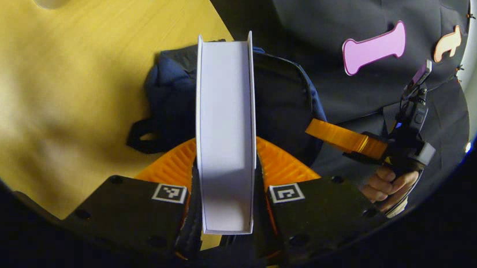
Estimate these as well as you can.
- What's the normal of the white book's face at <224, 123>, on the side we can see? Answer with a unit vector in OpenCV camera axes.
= x=0.06, y=0.03, z=-1.00
